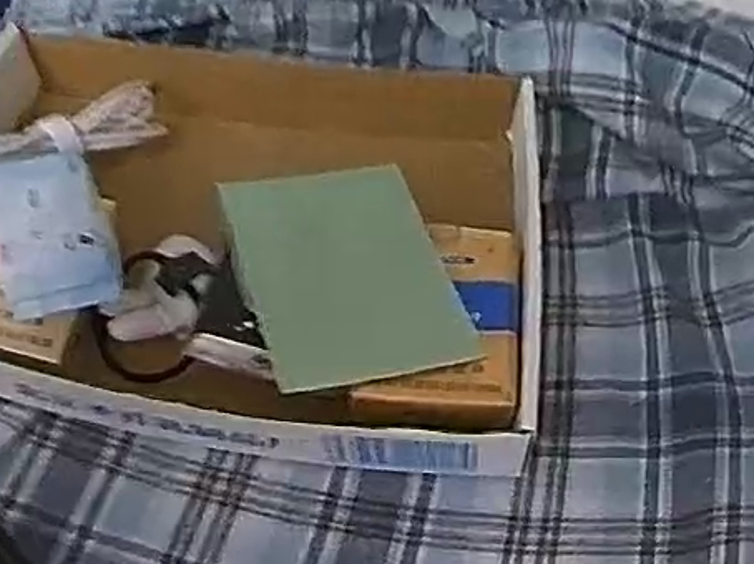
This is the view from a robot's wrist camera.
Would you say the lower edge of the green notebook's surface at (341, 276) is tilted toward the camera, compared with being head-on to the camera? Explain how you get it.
Normal (right, down, forward): [0.13, -0.55, -0.83]
Result: Yes.

